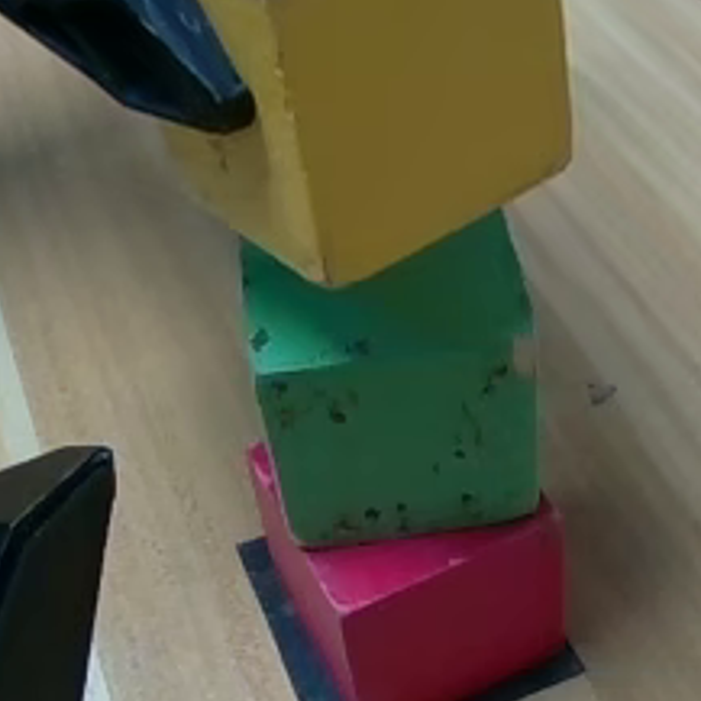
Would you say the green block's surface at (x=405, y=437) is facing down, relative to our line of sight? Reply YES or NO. YES
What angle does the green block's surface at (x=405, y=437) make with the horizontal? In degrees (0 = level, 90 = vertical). 88°
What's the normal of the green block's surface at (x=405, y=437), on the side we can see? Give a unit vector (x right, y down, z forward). x=0.10, y=0.66, z=-0.75
